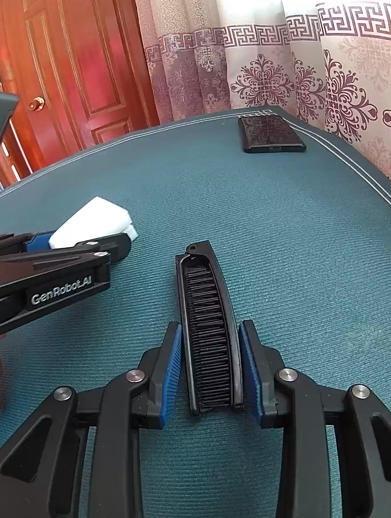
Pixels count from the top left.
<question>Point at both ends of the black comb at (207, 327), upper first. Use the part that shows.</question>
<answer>(194, 242) and (220, 412)</answer>
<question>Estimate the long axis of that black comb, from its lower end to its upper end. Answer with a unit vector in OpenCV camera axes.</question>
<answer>[-0.10, -0.72, 0.68]</answer>
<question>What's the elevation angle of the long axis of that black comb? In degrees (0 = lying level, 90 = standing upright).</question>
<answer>1°.</answer>
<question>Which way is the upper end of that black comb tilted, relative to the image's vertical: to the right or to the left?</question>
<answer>Left.</answer>
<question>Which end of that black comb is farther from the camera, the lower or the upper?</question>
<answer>Upper.</answer>
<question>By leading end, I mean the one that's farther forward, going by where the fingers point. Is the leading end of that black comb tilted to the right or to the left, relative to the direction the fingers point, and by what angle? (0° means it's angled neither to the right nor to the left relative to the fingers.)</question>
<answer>Left by 9°.</answer>
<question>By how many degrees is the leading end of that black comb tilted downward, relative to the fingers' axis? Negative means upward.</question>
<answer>-34</answer>
